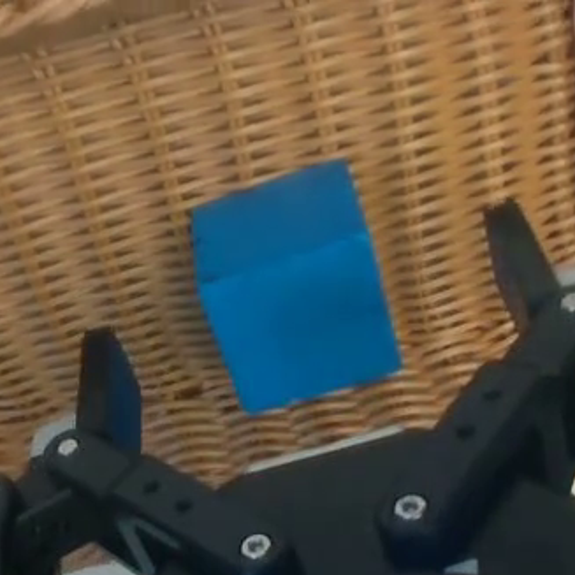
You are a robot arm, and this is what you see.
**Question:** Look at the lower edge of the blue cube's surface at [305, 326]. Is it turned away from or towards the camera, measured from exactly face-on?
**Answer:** Away

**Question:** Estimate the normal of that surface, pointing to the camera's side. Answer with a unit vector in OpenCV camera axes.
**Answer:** [0.08, 0.49, -0.87]

